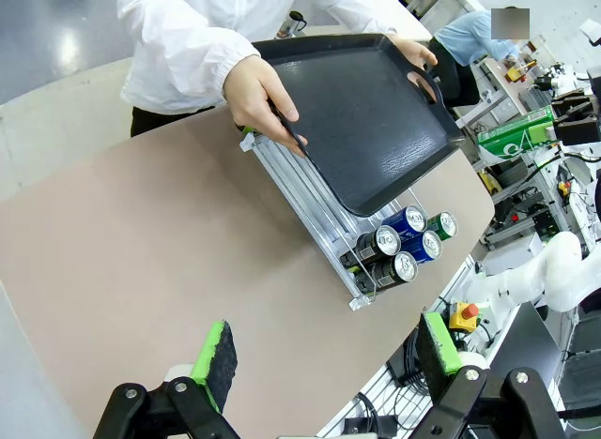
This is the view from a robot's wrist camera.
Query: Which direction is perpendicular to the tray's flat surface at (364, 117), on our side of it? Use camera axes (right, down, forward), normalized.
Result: [0.45, -0.33, -0.83]
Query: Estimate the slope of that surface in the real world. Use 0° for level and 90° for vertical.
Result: 2 deg
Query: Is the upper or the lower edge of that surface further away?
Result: The upper edge
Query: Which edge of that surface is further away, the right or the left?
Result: The right edge
